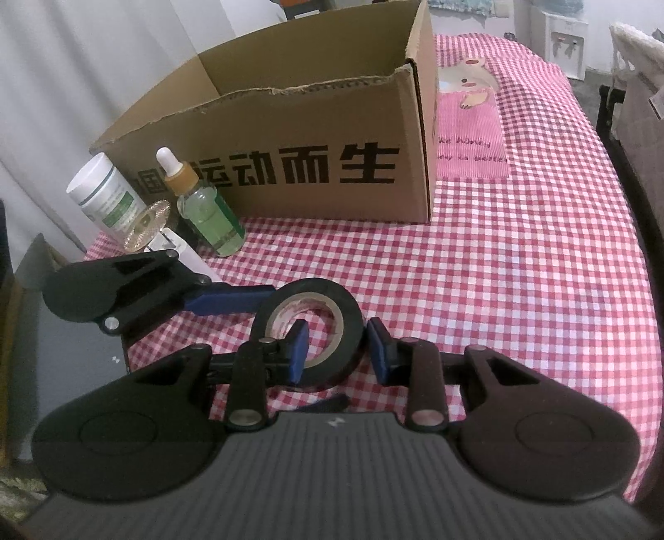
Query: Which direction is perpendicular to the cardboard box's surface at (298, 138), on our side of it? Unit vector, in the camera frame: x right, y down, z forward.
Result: x=-0.26, y=0.86, z=-0.43
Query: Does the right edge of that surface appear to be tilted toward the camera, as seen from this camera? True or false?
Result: True
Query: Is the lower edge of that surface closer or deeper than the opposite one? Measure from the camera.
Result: Deeper
